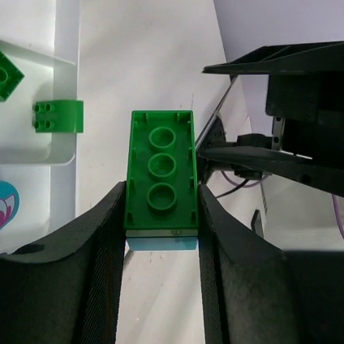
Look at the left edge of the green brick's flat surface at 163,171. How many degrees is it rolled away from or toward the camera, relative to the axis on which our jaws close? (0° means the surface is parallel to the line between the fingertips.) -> toward the camera by 4°
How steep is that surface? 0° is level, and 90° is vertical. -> 65°
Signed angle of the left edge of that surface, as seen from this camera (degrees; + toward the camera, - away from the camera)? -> 2
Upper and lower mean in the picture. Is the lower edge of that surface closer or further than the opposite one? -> closer
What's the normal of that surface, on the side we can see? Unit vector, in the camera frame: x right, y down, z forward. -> (0.05, -0.55, -0.83)
